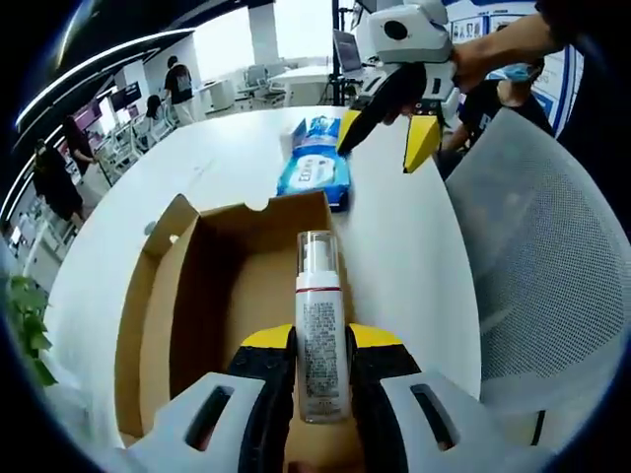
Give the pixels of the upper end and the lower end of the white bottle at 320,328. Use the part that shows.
315,231 and 327,422
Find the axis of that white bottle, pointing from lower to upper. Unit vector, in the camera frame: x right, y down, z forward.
[-0.04, -0.83, 0.55]
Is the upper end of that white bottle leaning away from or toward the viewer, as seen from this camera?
away
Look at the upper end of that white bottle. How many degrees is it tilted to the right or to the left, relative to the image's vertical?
left by 3°
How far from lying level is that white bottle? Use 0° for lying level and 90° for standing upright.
6°
